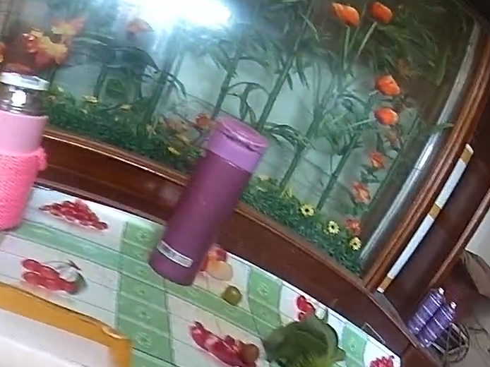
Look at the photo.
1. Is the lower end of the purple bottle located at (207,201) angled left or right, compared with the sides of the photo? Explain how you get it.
Ends: lower (168,279); upper (244,123)
Result: Left.
